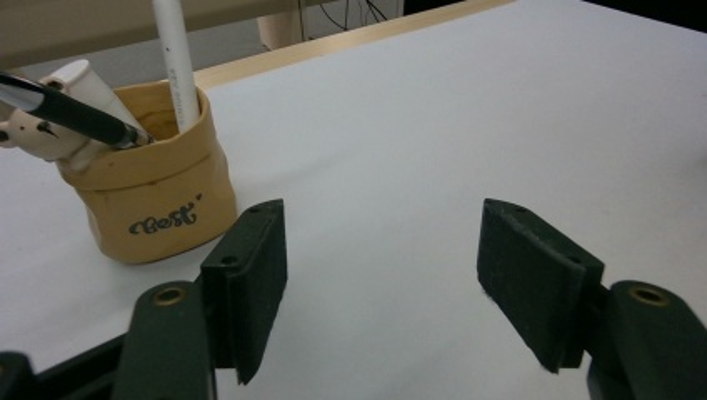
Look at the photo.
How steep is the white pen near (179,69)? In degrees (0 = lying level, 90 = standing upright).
63 degrees
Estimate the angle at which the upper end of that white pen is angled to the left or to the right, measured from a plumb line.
to the right by 11 degrees
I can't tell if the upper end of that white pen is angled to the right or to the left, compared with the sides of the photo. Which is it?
to the left
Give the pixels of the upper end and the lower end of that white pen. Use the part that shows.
(166,0) and (191,131)
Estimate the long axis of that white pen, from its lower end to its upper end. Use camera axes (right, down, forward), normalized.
(-0.05, -0.95, -0.32)
